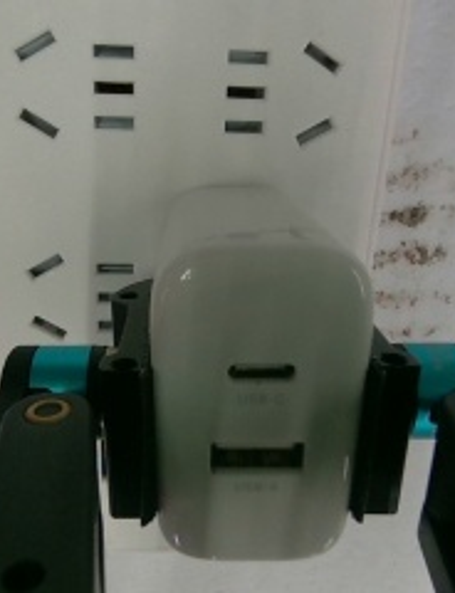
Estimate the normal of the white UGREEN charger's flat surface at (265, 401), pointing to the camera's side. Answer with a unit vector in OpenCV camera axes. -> (0.10, 0.30, -0.95)
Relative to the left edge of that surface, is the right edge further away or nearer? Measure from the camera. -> Further away.
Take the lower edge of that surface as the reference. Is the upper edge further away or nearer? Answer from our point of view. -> Nearer.
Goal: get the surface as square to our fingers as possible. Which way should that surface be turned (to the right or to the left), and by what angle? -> Turn it left by 1°.
